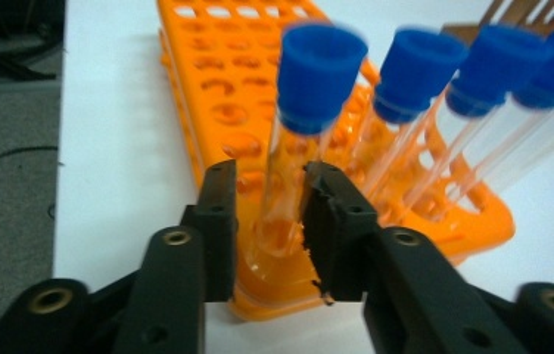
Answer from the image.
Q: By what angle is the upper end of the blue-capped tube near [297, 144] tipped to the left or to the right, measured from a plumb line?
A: Left by 4°
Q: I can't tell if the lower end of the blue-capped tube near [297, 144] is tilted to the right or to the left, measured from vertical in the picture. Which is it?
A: Left
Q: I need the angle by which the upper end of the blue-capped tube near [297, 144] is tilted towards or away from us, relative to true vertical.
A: Towards by 6°
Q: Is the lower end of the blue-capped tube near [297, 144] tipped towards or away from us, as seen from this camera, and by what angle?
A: Away by 55°
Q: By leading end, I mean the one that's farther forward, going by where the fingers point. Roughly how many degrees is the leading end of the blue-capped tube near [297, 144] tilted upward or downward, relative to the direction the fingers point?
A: Down by 54°
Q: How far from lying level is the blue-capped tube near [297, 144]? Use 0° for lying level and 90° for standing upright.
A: 83°
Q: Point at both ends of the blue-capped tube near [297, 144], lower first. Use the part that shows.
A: [269, 254] and [326, 23]
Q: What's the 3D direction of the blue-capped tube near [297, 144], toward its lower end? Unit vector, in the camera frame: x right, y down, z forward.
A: x=-0.12, y=0.59, z=0.80
